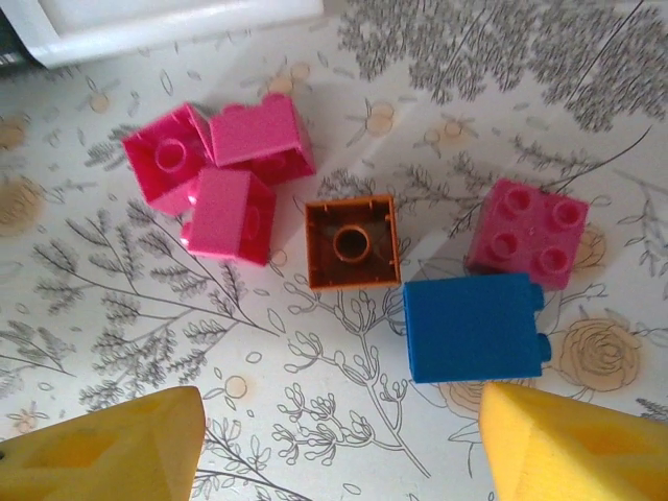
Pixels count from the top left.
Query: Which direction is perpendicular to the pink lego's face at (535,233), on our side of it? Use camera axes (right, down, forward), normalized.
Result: x=-0.15, y=-0.18, z=-0.97
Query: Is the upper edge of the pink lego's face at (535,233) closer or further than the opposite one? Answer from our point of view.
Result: Further.
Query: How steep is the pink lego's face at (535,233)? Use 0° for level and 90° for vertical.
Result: 2°.
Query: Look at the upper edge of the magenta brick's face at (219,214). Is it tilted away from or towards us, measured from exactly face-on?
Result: Away from us.
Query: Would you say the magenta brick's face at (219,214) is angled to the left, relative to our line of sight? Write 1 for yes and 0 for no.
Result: 1
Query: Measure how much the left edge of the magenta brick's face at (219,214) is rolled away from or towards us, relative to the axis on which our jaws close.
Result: Away from us by 6°.
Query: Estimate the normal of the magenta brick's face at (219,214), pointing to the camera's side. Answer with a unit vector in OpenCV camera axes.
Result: x=-0.12, y=-0.16, z=-0.98
